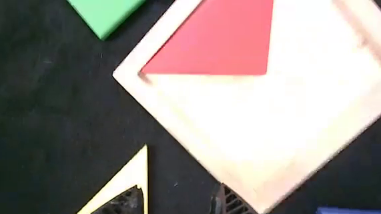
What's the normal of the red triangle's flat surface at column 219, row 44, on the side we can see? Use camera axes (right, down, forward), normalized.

(0.05, 0.06, -1.00)

